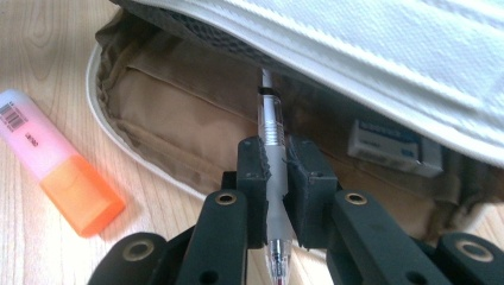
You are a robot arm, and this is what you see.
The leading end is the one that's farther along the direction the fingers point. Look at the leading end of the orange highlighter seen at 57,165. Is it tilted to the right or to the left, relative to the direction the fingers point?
Left
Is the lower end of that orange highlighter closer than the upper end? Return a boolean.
True
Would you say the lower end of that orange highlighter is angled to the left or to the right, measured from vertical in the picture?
Right
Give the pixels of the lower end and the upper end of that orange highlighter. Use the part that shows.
105,227 and 0,93
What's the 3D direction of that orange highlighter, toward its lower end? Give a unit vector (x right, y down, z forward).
x=0.74, y=0.59, z=-0.33
